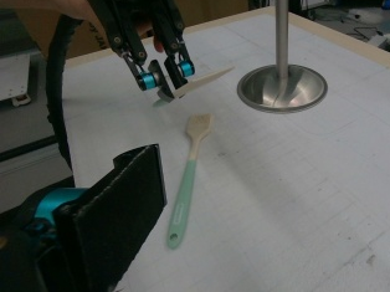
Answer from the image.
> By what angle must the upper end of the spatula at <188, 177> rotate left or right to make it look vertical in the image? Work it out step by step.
Ends: upper <201, 112>; lower <174, 248>
Result: Turn it 11° left.
